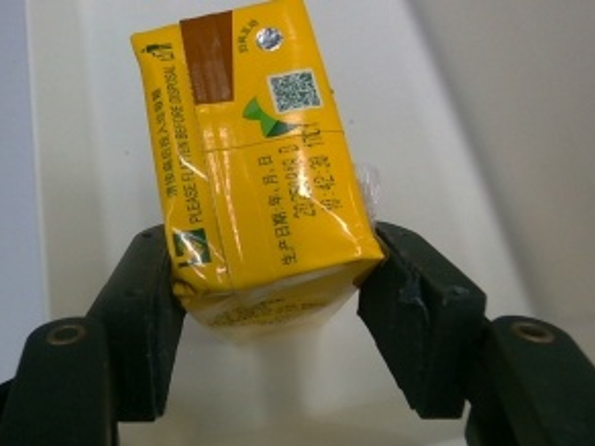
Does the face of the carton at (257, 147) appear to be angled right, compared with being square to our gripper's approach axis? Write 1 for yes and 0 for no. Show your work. Normal (right, down, forward): (-0.01, -0.28, -0.96)
Fingers: (-0.11, -0.26, 0.96)
Result: 0
